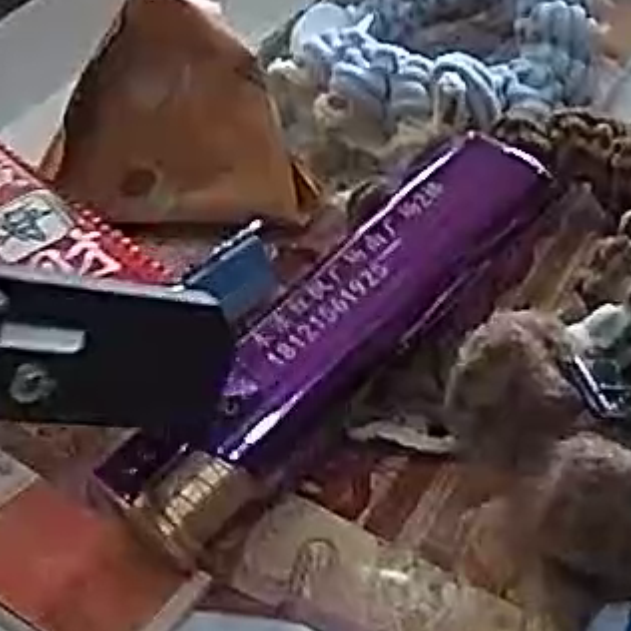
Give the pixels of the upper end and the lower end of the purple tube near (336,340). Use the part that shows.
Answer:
(527,149) and (149,535)
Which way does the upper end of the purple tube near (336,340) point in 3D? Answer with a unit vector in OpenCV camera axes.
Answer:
x=0.68, y=-0.67, z=0.29
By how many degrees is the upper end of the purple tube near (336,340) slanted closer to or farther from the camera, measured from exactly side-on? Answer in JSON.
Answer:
{"direction": "farther", "degrees": 18}
